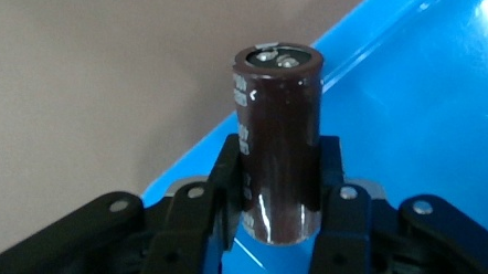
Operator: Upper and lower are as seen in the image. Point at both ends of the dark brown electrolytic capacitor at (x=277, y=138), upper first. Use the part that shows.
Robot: (x=273, y=43) and (x=282, y=246)
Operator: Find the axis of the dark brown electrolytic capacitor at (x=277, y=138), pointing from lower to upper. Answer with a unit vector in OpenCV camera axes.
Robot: [-0.07, -0.88, -0.47]
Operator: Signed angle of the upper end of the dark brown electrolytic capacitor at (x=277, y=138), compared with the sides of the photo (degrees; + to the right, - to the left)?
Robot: -3
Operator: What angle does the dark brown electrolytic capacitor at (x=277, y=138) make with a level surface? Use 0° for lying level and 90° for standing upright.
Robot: 2 deg.
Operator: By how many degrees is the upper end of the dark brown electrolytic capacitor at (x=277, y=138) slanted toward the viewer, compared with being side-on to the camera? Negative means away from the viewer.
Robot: 30
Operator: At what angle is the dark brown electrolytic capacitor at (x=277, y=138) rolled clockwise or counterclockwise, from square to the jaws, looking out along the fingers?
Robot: 0 deg.
